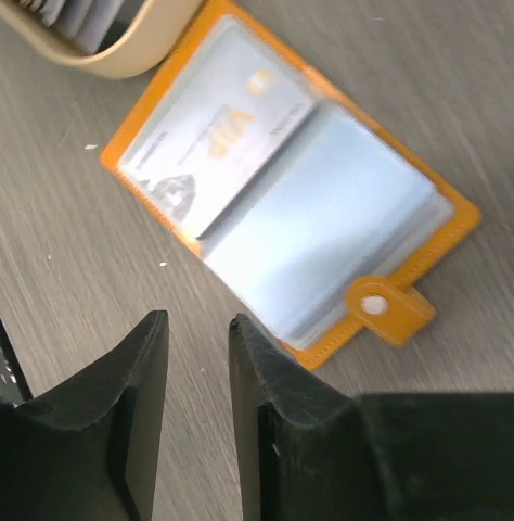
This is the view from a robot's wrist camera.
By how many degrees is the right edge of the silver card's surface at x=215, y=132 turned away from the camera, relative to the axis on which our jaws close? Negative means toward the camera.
-22
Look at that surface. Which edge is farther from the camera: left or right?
the left edge
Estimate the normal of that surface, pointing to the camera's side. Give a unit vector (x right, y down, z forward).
[-0.27, 0.11, -0.96]
